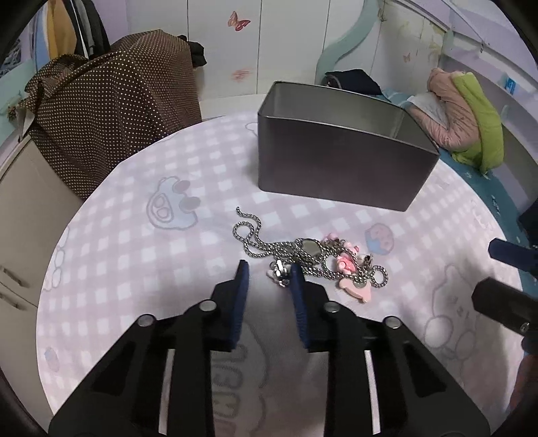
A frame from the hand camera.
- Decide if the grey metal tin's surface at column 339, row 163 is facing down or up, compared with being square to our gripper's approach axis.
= Down
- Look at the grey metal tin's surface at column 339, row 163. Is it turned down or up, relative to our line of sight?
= Down
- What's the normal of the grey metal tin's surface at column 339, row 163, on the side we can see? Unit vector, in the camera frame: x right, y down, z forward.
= (-0.15, 0.79, -0.60)
